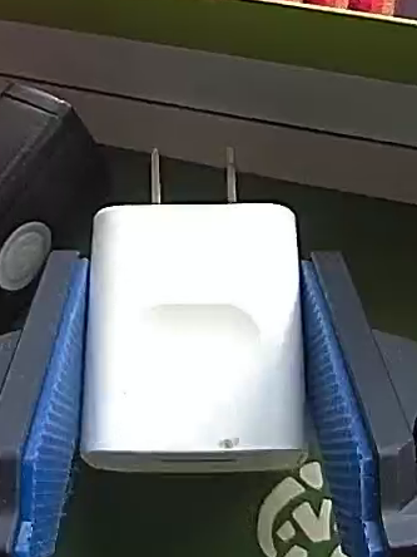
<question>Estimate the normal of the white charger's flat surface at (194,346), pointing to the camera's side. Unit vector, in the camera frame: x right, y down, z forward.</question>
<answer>(-0.01, -0.30, -0.95)</answer>
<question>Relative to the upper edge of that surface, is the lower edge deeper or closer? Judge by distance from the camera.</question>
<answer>Closer.</answer>
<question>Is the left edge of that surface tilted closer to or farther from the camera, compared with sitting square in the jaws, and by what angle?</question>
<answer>2 degrees farther.</answer>
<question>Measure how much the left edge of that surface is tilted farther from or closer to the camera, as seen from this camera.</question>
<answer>2 degrees farther.</answer>
